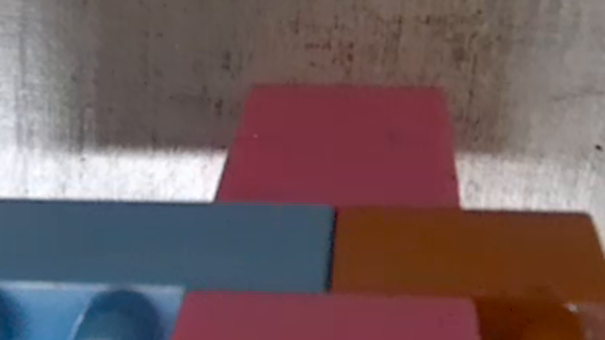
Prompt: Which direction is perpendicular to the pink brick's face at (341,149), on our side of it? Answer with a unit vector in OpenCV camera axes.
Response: (0.00, -0.90, -0.45)

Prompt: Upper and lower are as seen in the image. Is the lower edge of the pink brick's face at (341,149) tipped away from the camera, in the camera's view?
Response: no

